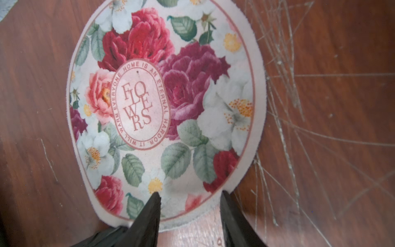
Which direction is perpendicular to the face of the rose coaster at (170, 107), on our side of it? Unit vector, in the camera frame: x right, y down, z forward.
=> [-0.28, 0.07, -0.96]
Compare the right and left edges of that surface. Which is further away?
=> Left
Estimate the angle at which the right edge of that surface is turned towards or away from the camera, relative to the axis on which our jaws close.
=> Towards by 18 degrees
